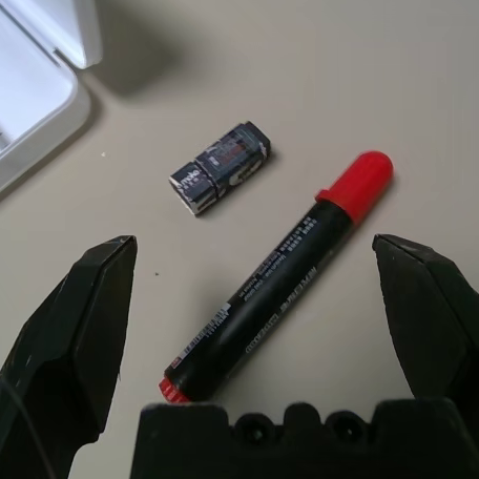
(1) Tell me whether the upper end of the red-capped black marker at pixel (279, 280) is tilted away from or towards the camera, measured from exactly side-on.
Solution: Away from the camera
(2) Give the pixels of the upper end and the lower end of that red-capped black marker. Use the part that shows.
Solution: (385, 155) and (173, 405)
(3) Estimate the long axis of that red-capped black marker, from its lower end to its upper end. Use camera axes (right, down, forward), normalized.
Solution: [0.65, -0.73, 0.21]
